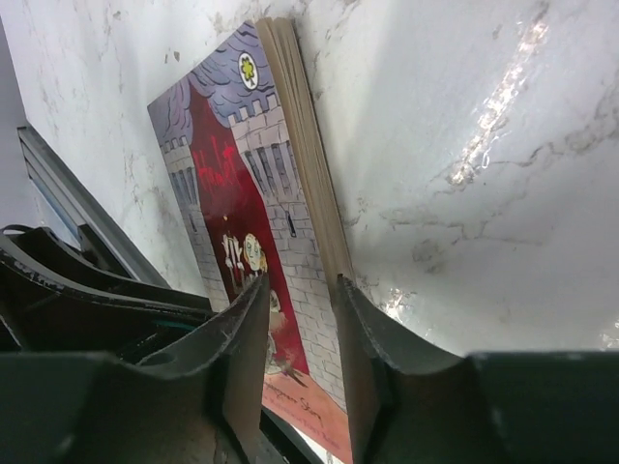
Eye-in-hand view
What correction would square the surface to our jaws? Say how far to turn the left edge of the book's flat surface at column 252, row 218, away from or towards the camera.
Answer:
turn it towards the camera by 48 degrees
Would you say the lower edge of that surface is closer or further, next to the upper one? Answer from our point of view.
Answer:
further
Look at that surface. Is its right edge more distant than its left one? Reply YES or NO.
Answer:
NO
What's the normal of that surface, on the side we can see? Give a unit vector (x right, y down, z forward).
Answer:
[-0.73, 0.31, -0.61]
